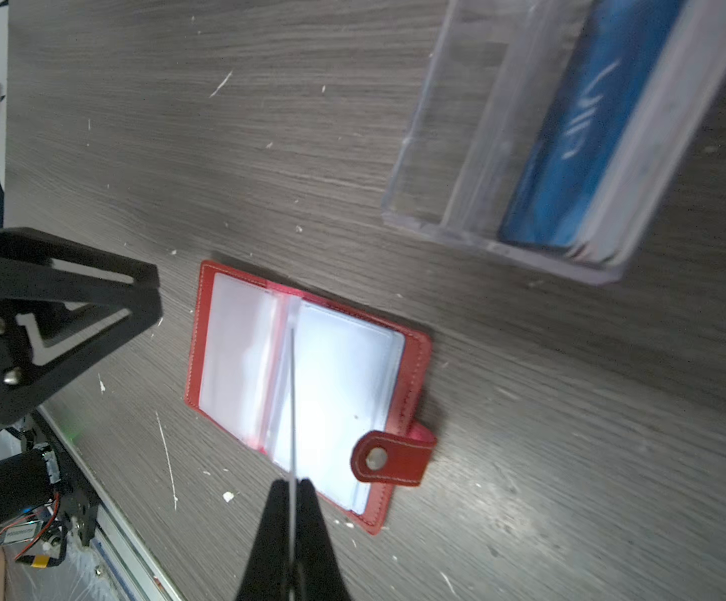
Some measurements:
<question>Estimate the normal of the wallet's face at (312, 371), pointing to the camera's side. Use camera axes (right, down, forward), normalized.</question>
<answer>[-0.38, -0.01, -0.93]</answer>
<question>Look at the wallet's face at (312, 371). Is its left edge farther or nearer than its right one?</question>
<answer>Farther.</answer>
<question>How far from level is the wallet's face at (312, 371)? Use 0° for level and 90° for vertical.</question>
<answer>4°.</answer>
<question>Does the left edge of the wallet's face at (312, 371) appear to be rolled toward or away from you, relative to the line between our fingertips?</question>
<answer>Away from me.</answer>
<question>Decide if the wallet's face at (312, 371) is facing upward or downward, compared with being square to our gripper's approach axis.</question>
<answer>Upward.</answer>
